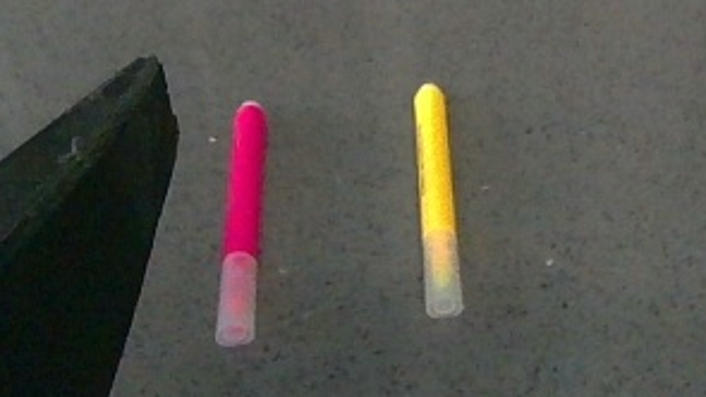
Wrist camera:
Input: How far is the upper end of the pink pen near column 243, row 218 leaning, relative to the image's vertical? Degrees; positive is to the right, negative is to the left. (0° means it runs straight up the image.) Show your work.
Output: Ends: upper column 253, row 101; lower column 234, row 345
Result: 4
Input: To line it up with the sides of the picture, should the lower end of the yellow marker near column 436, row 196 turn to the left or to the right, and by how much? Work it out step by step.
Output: Ends: lower column 444, row 317; upper column 429, row 84
Result: Turn it 4° to the left.
